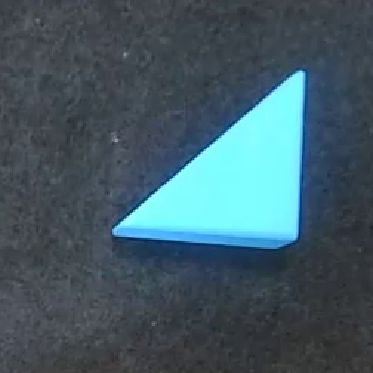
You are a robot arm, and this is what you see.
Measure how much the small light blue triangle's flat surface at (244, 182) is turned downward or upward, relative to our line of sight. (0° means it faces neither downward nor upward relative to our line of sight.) Up by 13 degrees.
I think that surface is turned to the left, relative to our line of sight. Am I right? Nope.
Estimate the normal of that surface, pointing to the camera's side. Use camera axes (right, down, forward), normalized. (0.34, -0.20, -0.92)
